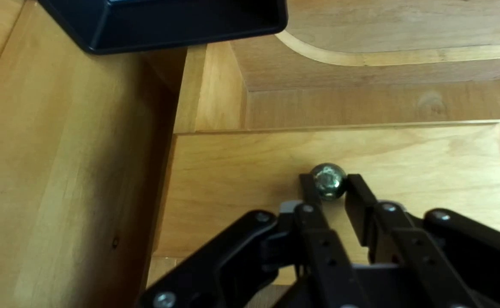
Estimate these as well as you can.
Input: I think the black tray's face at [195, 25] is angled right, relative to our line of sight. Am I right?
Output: nope
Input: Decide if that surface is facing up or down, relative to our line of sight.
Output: up
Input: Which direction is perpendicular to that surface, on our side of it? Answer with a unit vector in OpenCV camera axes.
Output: x=-0.23, y=-0.30, z=-0.93
